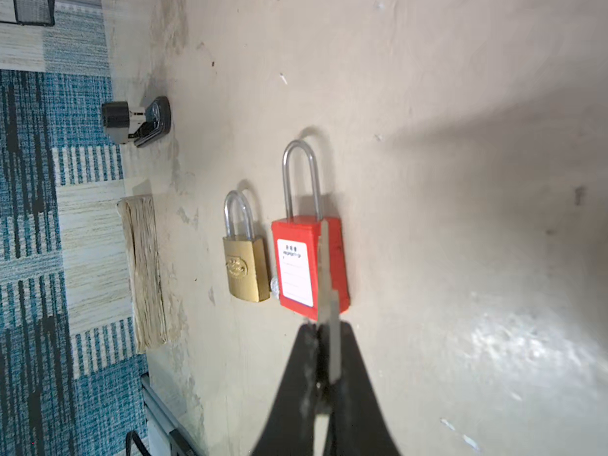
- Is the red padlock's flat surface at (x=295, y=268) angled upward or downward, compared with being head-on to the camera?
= Down
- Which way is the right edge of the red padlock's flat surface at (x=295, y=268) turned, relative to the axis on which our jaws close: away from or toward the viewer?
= Toward
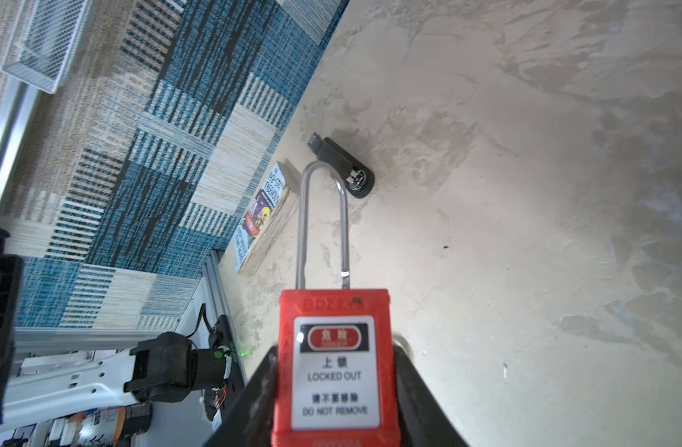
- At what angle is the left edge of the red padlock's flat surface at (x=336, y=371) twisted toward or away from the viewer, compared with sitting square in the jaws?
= Toward by 2°
